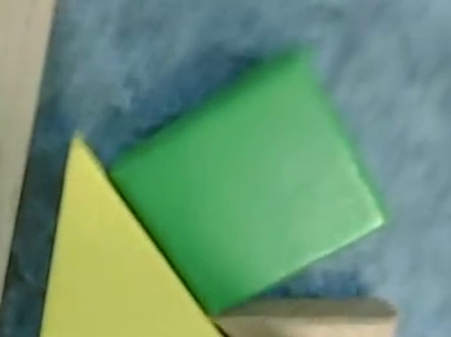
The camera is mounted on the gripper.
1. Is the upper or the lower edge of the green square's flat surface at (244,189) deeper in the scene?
Lower.
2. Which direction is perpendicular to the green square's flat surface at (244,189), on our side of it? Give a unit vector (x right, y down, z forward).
x=0.21, y=0.28, z=-0.94
